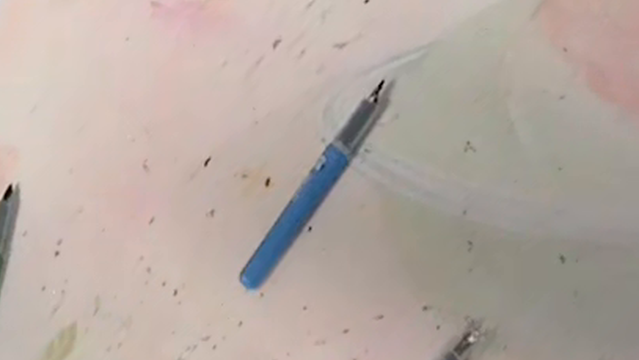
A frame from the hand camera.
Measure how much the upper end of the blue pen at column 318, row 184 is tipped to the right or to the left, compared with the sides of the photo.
to the right by 35 degrees

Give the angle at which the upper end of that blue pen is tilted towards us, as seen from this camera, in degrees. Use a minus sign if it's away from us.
-12

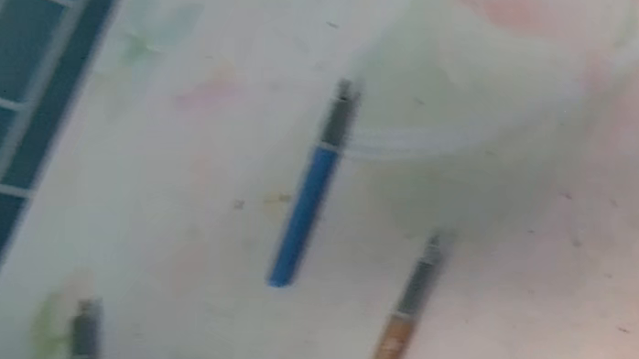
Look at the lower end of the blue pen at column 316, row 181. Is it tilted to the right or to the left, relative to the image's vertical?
to the left

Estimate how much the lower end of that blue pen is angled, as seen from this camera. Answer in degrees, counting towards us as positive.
8

